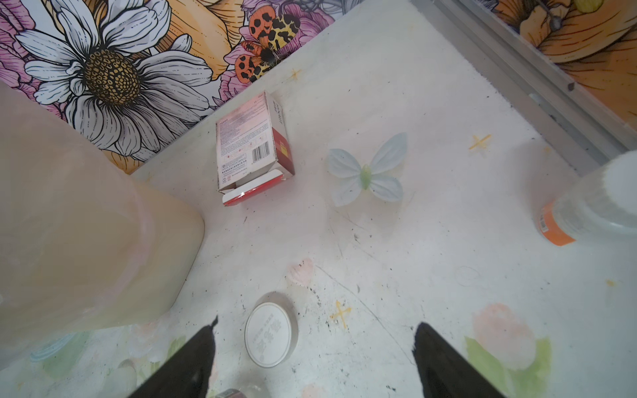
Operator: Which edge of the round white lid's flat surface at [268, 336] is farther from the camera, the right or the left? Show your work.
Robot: Normal (right, down, forward): x=-0.37, y=-0.33, z=-0.87
Result: left
